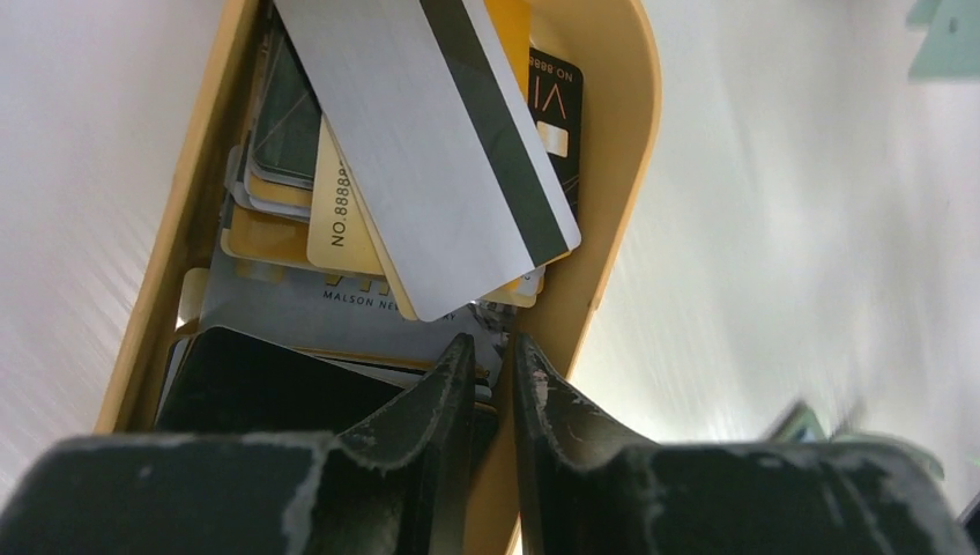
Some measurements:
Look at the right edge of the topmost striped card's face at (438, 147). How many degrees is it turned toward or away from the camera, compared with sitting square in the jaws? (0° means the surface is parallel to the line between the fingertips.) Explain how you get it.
Normal (right, down, forward): x=0.38, y=0.04, z=-0.93
Line between the fingertips: x=1.00, y=-0.01, z=-0.01
Result: Away from the camera by 23 degrees

